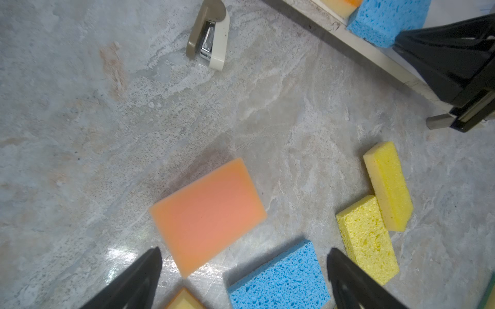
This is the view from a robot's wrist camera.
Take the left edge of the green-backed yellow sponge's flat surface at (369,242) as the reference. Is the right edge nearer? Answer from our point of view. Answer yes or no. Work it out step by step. Normal (right, down, forward): x=0.34, y=-0.09, z=-0.94
Result: no
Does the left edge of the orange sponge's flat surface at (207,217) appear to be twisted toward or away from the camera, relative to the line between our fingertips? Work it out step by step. Normal (right, down, forward): x=0.33, y=-0.10, z=-0.94
Line between the fingertips: x=1.00, y=0.00, z=0.04
Result: toward
